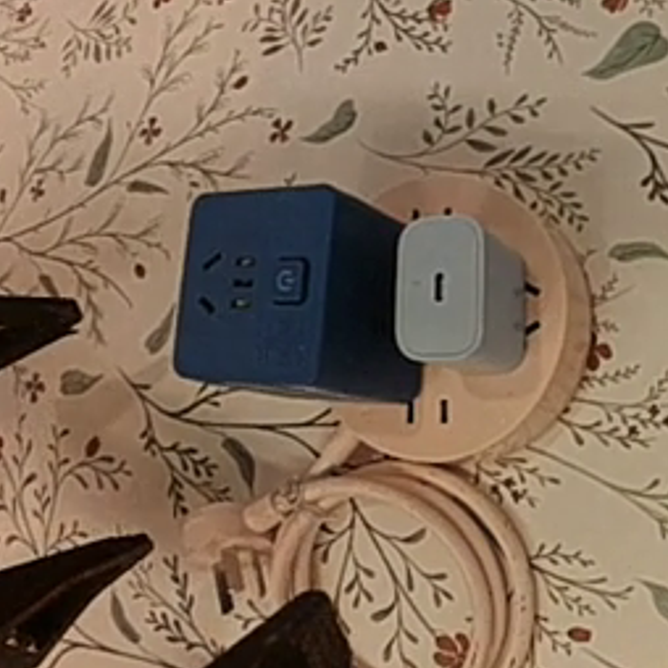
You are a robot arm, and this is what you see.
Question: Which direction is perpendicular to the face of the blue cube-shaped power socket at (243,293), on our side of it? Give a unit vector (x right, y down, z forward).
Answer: [-0.56, -0.14, -0.81]

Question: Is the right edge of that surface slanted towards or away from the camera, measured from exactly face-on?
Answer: towards

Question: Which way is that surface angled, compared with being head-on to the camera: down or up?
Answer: up

